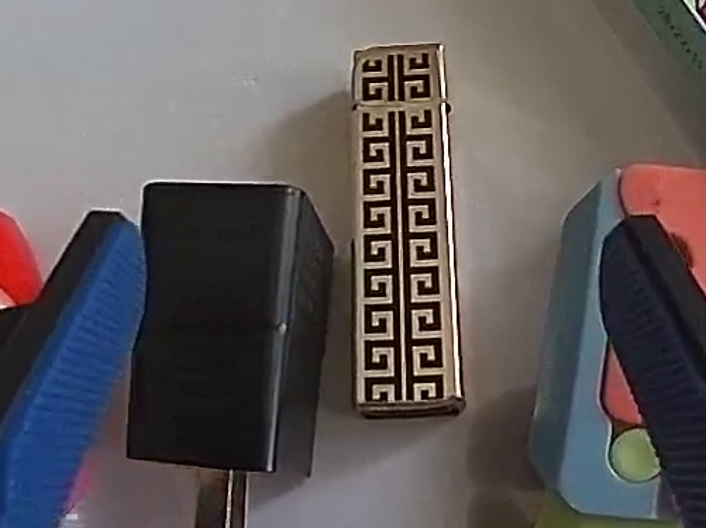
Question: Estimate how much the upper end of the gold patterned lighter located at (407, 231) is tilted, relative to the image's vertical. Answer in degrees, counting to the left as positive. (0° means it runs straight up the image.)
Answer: 1

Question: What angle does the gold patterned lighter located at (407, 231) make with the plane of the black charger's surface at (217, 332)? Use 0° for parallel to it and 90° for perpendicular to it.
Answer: 7°

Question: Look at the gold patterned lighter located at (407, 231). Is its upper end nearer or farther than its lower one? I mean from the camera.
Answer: farther

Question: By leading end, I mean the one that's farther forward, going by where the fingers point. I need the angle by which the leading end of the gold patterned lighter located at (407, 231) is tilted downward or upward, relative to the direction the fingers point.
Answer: 39° up

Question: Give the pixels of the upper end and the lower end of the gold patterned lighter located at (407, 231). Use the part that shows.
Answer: (401, 44) and (410, 417)

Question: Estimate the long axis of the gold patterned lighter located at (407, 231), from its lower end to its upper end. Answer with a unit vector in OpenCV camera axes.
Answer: [0.00, -0.95, 0.32]

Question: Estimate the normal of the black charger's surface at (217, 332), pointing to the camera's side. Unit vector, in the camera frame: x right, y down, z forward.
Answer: [-0.10, -0.20, -0.97]

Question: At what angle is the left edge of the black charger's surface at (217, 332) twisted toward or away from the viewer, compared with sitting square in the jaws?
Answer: 5° away

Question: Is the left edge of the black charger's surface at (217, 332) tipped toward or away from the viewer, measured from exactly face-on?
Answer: away

